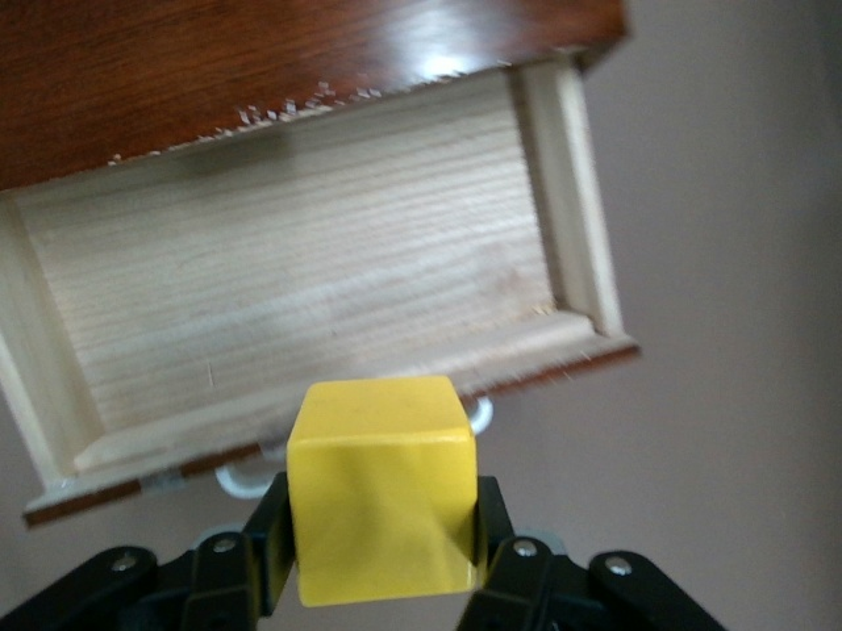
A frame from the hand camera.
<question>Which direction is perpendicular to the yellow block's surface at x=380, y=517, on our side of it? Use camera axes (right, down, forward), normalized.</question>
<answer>[0.05, 0.11, -0.99]</answer>
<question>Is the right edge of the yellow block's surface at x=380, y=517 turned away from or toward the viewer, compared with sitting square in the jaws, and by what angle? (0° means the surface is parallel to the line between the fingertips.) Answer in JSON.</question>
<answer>{"direction": "away", "degrees": 2}</answer>
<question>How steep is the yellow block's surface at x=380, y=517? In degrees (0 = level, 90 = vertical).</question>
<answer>4 degrees</answer>
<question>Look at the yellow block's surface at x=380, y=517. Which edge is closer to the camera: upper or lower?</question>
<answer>upper</answer>
